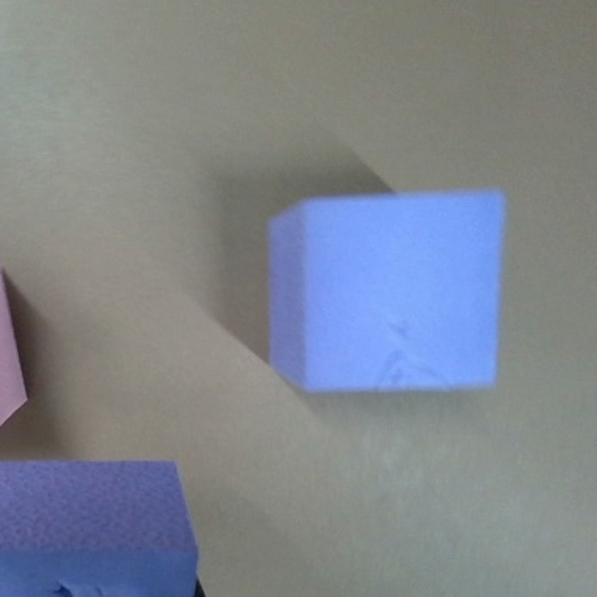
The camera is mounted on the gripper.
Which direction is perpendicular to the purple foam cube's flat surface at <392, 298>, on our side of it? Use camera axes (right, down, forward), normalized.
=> [0.23, 0.03, -0.97]
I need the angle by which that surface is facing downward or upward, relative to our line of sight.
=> downward by 2°
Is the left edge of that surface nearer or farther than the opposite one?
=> nearer
